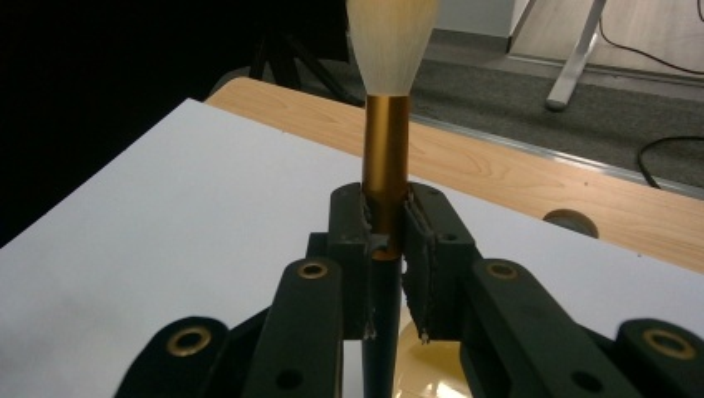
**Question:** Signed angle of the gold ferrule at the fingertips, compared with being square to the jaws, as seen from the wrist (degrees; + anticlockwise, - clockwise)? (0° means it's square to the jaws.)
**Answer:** 2

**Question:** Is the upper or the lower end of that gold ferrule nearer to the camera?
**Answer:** The upper end.

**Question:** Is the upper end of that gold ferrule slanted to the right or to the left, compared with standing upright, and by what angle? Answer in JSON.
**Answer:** {"direction": "right", "degrees": 9}

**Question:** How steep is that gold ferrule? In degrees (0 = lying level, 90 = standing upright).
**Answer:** 50°.

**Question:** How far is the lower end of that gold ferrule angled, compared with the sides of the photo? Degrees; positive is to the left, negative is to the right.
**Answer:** -1

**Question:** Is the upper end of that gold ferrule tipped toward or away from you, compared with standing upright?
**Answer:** Away.

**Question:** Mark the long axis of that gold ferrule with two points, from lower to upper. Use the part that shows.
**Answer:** (387, 259) and (386, 96)

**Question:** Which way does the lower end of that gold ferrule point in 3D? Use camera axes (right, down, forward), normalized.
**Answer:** [0.03, 0.97, 0.23]

